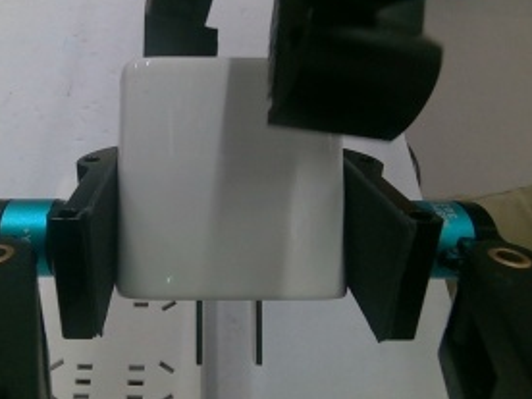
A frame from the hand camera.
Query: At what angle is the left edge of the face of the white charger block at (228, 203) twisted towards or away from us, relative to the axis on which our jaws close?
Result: 1 degree away
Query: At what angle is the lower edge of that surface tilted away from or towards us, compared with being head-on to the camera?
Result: 4 degrees away
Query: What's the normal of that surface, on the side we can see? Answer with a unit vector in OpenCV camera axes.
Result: (0.17, 0.05, -0.98)
